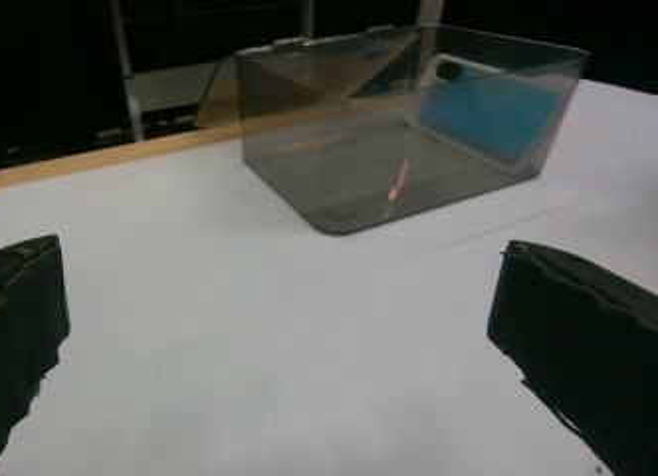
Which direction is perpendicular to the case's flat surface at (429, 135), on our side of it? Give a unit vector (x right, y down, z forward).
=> [0.52, 0.53, -0.67]
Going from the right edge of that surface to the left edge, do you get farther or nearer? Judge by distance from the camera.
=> Nearer.
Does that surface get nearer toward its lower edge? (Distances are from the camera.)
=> No.
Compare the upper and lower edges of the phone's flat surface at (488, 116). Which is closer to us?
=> Upper.
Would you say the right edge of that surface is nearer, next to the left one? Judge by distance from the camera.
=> No.
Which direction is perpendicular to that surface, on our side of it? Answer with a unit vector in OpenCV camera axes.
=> [0.53, 0.52, -0.66]
